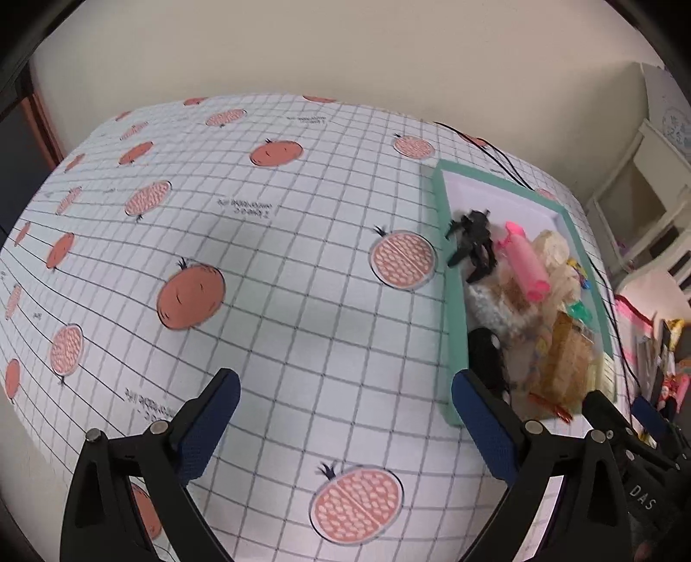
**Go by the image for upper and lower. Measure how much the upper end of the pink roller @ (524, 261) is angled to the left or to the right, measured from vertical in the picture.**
24° left

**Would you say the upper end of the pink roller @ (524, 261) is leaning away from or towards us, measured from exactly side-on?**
Away

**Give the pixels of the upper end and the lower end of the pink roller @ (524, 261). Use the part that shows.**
(505, 222) and (540, 301)

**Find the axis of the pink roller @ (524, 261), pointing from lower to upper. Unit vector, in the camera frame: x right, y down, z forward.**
x=0.26, y=-0.62, z=0.74

